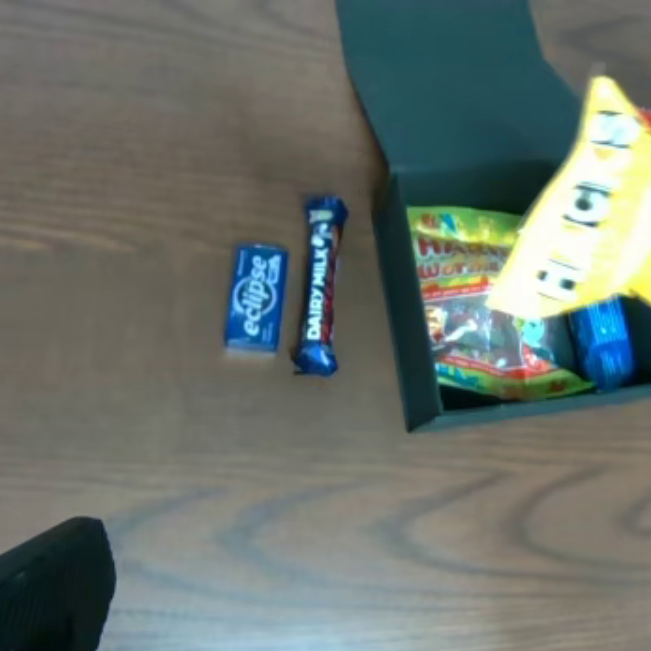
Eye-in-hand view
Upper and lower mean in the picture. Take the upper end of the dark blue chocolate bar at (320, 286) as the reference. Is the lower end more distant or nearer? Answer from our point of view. Nearer
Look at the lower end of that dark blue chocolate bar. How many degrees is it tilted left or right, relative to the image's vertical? 6 deg left
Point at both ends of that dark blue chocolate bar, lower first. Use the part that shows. (312, 375) and (329, 195)
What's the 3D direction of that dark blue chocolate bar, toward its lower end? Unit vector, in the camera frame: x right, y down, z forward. x=-0.09, y=0.95, z=-0.31
